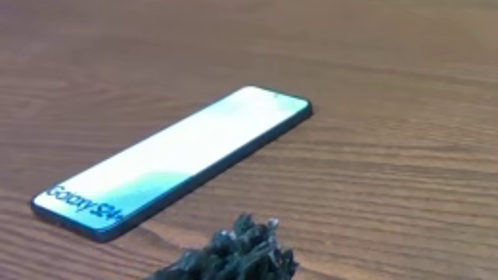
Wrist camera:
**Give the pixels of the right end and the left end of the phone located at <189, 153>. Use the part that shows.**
<300, 87> and <50, 235>

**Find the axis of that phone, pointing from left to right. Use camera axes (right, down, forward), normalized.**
[0.74, -0.50, 0.45]

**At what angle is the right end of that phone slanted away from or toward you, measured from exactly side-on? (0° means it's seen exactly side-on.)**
23° away

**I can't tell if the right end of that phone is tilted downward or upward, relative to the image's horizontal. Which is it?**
up

